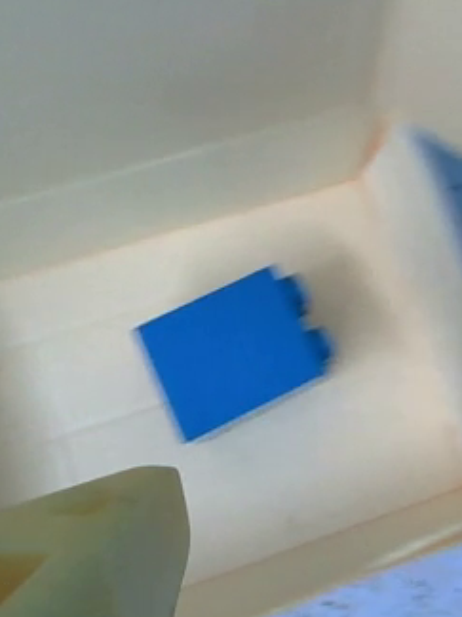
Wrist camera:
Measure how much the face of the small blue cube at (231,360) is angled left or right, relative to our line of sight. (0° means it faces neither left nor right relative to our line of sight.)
5 degrees left
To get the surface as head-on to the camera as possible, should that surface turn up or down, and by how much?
turn it 5 degrees down
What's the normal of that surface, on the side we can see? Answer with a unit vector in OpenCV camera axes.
x=-0.10, y=-0.16, z=-0.98
